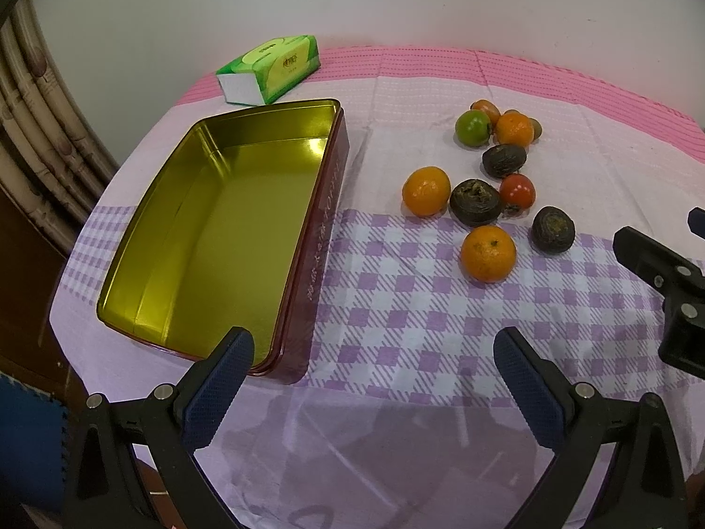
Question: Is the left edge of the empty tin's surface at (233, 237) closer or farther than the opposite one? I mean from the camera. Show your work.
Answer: Normal (right, down, forward): x=-0.14, y=-0.46, z=-0.88
Result: farther

